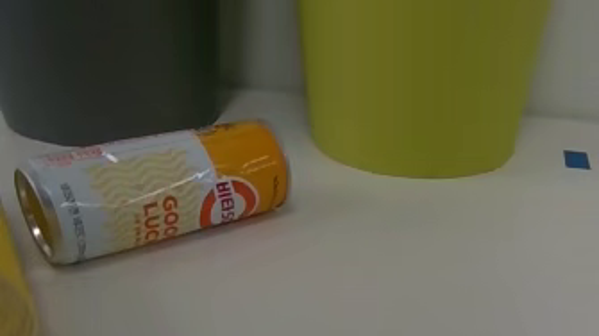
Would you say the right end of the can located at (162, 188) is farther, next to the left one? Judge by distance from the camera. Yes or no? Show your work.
Ends: right (287, 160); left (25, 219)
Axis, left to right (right, down, forward): (0.85, -0.21, 0.49)
Result: yes

